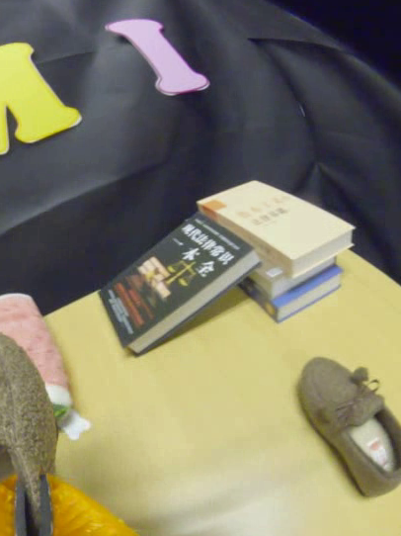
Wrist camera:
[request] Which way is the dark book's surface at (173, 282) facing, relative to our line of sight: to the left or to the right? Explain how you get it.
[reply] Normal (right, down, forward): x=-0.41, y=-0.59, z=-0.70
Result: left
